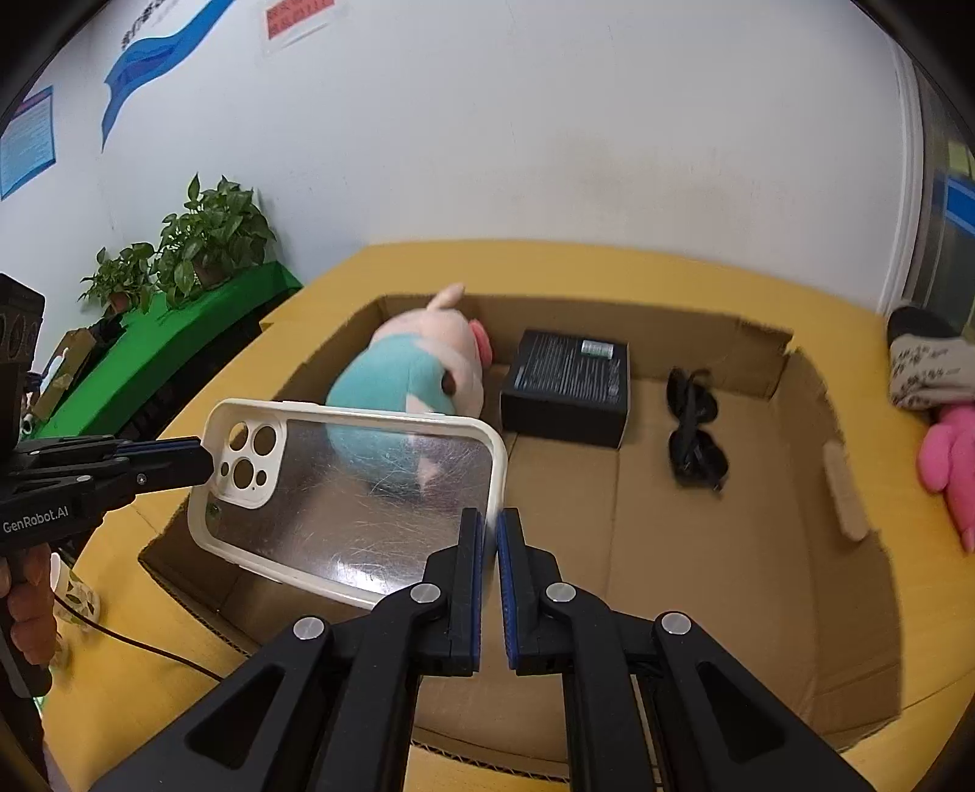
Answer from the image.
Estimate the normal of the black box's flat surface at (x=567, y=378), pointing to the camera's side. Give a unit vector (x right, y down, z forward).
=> x=-0.05, y=-0.75, z=-0.66
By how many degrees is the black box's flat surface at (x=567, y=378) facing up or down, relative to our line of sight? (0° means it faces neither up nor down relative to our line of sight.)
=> 51° up
